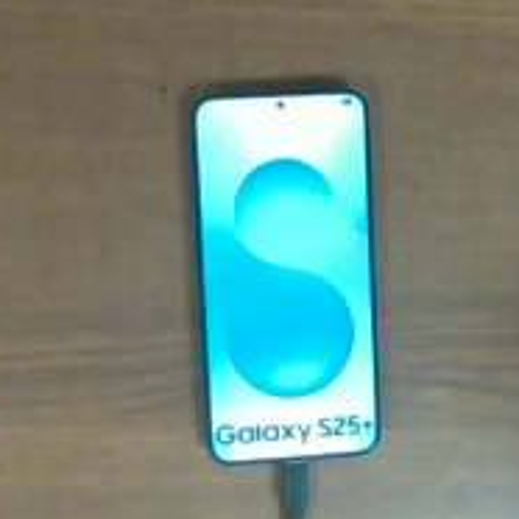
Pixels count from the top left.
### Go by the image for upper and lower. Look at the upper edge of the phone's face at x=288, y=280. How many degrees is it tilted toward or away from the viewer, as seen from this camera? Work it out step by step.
Normal (right, down, forward): x=0.12, y=0.11, z=-0.99
Result: Toward the viewer by 7 degrees.

